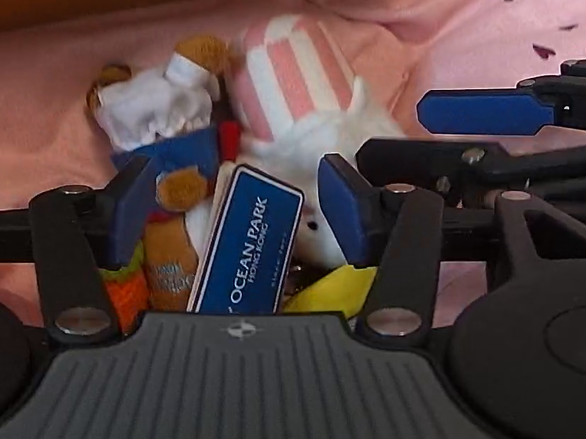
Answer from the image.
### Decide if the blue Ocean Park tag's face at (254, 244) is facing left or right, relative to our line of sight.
Right.

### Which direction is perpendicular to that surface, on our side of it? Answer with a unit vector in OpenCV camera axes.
x=0.50, y=-0.02, z=-0.86

